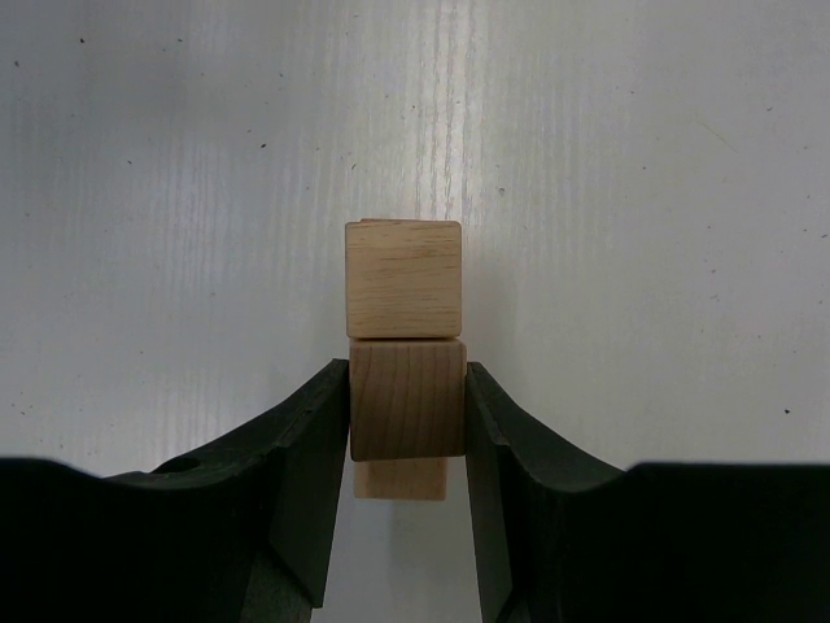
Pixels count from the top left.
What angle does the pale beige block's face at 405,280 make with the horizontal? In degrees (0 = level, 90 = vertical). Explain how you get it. Normal (right, down, forward): [-0.01, 0.07, -1.00]
Up: [-0.02, 0.06, -1.00]
Result: 1 deg
